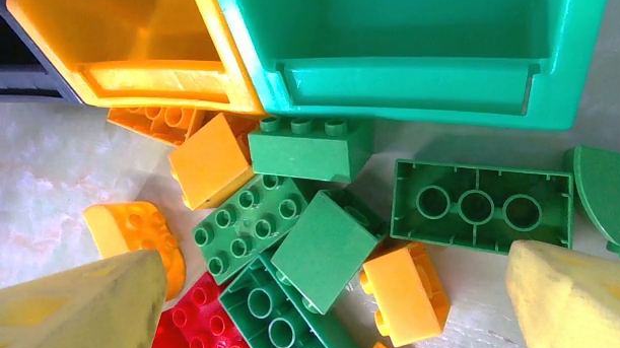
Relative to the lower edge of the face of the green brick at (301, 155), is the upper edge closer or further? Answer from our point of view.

Closer.

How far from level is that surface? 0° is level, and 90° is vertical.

20°.

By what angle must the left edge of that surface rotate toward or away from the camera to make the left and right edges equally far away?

Turn it toward the camera by 27°.

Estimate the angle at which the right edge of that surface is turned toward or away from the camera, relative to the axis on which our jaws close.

Toward the camera by 22°.

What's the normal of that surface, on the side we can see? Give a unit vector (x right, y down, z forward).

(-0.42, 0.37, -0.83)

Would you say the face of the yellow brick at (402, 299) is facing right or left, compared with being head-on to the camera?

Left.

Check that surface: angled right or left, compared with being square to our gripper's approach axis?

Left.

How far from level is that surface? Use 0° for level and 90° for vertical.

2°.

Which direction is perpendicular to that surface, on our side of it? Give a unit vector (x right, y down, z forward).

(-0.41, -0.01, -0.91)

